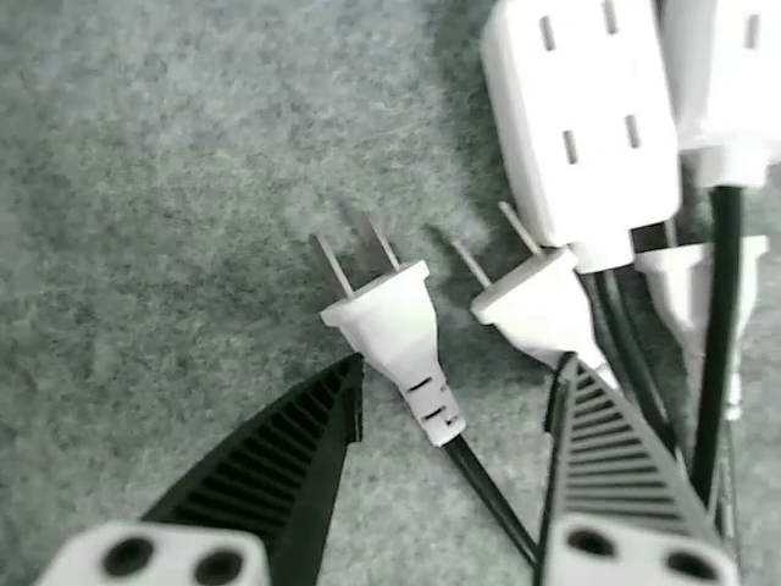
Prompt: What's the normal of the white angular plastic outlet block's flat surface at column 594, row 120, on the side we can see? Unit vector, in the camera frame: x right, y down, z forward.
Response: x=-0.02, y=0.18, z=-0.98

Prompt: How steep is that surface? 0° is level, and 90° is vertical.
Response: 3°

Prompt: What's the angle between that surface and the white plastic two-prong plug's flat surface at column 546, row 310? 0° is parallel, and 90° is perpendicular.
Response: 10°

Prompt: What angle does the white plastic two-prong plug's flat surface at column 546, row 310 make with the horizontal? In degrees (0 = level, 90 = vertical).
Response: 13°

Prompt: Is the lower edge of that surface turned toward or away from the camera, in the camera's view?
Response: away from the camera

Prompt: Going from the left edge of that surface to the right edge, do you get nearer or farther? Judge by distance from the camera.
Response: farther

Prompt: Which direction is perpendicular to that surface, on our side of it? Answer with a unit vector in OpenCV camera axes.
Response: x=0.11, y=0.29, z=-0.95

